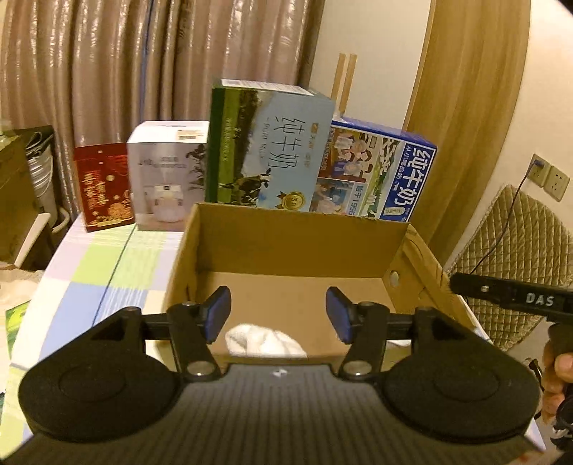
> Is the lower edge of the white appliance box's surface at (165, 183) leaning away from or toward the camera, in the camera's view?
Away.
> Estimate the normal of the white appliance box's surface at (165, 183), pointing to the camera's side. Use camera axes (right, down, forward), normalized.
(0.23, 0.62, -0.75)
